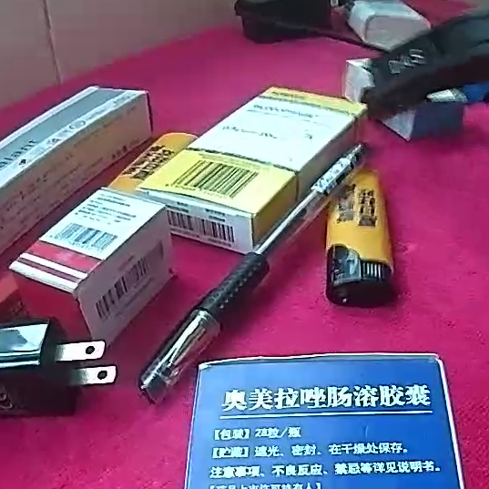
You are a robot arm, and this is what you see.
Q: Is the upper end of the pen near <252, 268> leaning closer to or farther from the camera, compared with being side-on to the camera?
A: Farther.
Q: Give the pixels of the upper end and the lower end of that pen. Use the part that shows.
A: <367, 147> and <144, 395>
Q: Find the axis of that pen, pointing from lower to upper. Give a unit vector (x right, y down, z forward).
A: [0.54, -0.57, 0.62]
